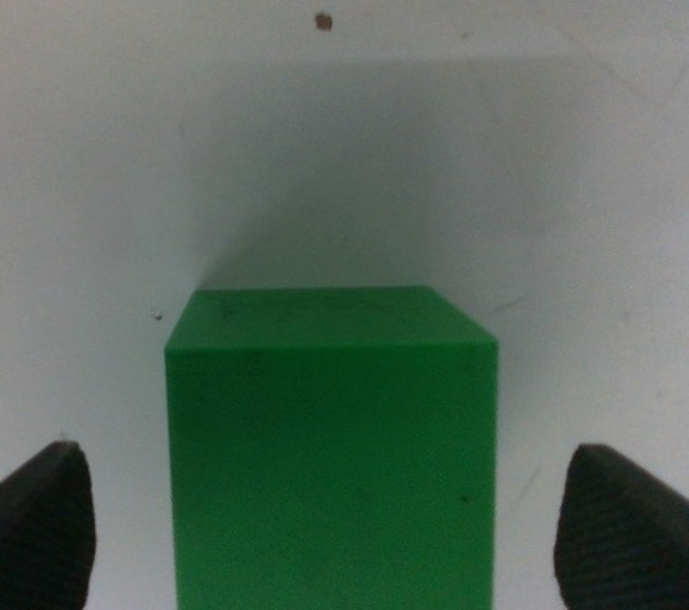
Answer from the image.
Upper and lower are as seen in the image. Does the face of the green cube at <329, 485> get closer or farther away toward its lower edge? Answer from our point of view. farther away
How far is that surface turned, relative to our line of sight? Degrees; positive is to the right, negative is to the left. 7
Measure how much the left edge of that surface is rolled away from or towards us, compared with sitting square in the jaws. towards us by 4 degrees
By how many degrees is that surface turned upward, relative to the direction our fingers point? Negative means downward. 11
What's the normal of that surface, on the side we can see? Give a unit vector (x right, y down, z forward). x=0.14, y=0.16, z=-0.98
